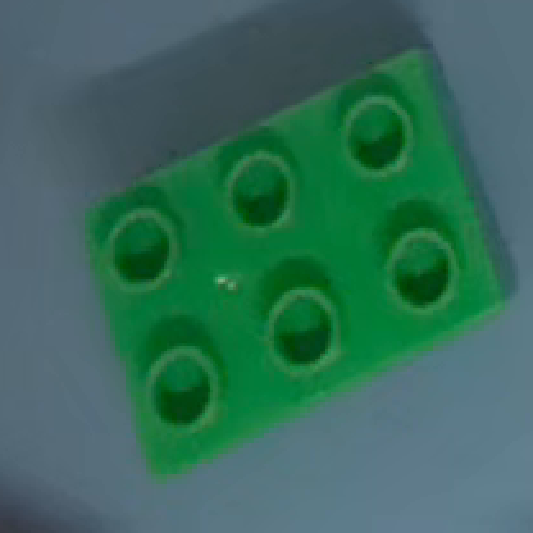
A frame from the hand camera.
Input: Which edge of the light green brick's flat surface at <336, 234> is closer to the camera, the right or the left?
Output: Right
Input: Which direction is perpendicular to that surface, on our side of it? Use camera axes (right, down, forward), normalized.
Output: [-0.24, 0.09, -0.97]
